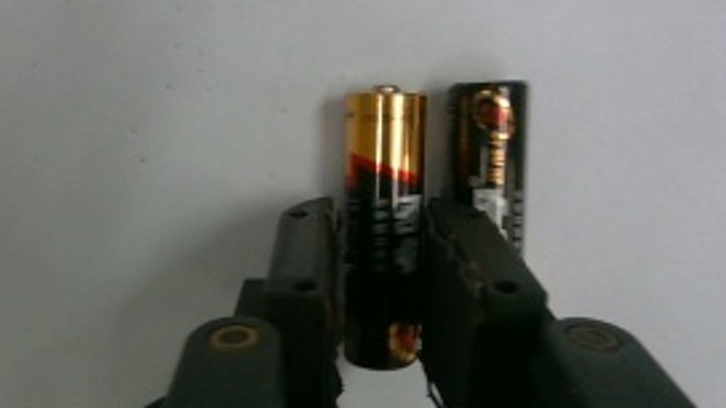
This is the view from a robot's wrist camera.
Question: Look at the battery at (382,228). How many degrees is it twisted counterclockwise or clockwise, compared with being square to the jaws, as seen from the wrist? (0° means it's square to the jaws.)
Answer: 0 degrees

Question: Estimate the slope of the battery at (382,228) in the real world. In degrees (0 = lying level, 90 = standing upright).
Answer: 0 degrees

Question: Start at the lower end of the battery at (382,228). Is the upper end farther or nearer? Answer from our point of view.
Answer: nearer

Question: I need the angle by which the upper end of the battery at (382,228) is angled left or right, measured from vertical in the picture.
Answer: 1 degree right

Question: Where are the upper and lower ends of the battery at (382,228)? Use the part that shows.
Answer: (385,86) and (379,369)

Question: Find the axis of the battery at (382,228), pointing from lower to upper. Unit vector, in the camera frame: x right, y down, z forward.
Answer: x=0.01, y=-0.99, z=-0.15

